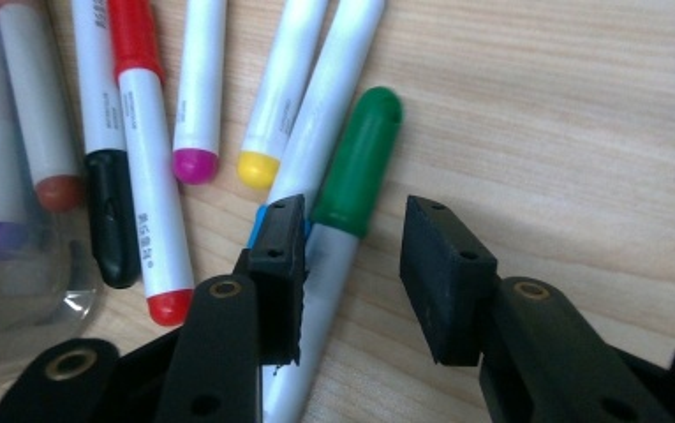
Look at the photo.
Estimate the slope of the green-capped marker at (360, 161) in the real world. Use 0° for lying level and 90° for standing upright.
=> 1 degree
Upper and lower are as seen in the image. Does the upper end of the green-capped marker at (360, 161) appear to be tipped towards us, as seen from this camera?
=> No
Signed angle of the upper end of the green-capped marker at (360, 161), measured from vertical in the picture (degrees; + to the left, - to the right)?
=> -21
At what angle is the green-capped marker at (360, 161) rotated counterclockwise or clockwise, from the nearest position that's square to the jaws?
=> CW by 23 degrees
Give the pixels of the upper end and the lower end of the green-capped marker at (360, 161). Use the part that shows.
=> (387, 88) and (335, 229)
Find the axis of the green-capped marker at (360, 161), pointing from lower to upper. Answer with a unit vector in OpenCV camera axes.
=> (0.35, -0.92, 0.16)
